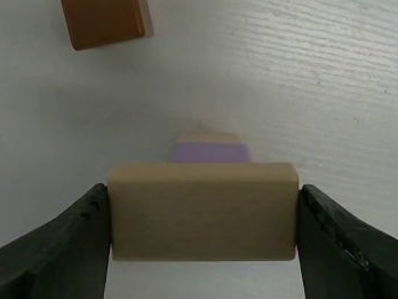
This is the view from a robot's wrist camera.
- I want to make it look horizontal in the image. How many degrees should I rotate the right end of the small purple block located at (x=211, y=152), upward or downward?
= Turn it up by 2°.
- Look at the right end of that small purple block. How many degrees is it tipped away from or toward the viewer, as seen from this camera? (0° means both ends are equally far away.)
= Away by 3°.
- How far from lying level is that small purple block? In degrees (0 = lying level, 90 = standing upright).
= 3°.
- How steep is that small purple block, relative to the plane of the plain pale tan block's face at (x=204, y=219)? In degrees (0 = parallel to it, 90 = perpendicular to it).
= 4°.
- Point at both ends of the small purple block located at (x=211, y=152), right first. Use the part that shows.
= (x=249, y=153) and (x=172, y=151)
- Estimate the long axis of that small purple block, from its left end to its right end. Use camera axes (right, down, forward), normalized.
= [1.00, 0.03, 0.03]
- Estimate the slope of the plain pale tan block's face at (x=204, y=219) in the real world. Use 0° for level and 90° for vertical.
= 2°.
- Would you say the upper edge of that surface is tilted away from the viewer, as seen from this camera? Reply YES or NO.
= NO
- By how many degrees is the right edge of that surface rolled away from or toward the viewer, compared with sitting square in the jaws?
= Toward by 2°.
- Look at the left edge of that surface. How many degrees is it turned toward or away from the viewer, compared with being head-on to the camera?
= Away by 3°.
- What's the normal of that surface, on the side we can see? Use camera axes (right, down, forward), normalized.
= [-0.05, 0.27, -0.96]
